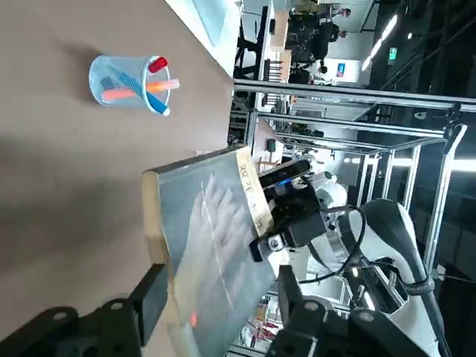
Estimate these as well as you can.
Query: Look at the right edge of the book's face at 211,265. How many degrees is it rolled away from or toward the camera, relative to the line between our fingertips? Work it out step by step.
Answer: Normal (right, down, forward): [0.89, -0.15, -0.42]
Line between the fingertips: [1.00, 0.00, -0.02]
Result: away from the camera by 65 degrees
